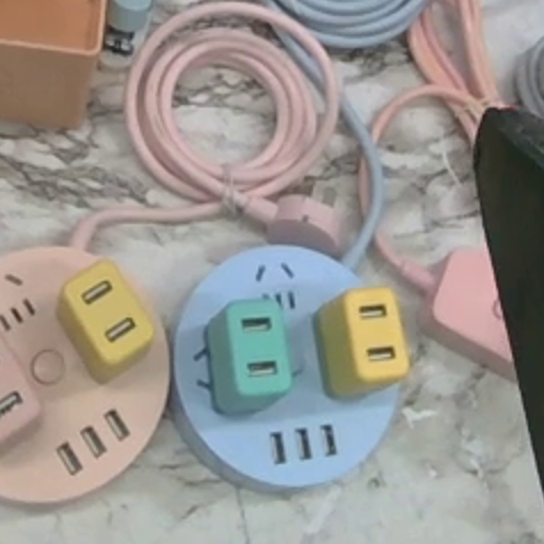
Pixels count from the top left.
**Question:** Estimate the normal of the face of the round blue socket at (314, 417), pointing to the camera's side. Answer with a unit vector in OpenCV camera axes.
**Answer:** [0.26, -0.26, -0.93]

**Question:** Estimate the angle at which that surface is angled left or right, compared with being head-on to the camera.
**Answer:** Right by 17°.

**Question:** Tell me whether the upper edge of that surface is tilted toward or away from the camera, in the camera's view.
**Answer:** Away.

